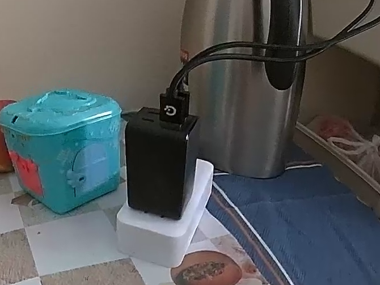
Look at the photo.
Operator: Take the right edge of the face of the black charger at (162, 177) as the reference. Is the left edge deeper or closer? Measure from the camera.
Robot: deeper
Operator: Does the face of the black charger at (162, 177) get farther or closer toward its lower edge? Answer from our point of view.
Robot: farther
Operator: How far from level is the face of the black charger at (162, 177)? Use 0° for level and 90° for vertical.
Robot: 89 deg
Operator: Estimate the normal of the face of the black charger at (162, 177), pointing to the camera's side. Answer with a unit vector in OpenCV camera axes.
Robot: x=-0.19, y=0.41, z=-0.89
